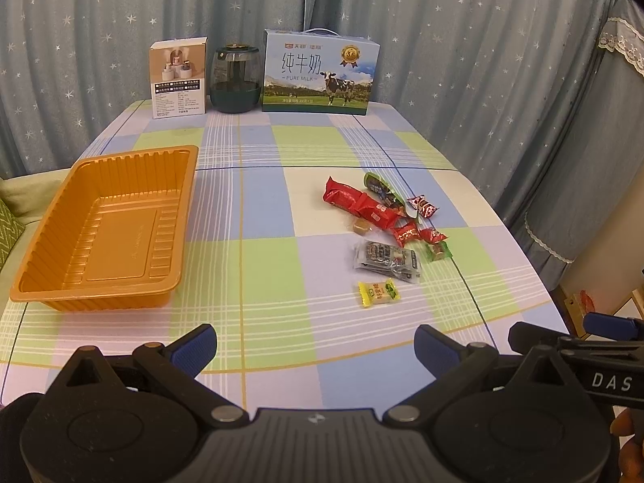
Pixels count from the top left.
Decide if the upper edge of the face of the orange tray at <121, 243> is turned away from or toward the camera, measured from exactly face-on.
away from the camera
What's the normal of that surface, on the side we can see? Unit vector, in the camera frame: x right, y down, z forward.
x=0.16, y=-0.69, z=-0.70
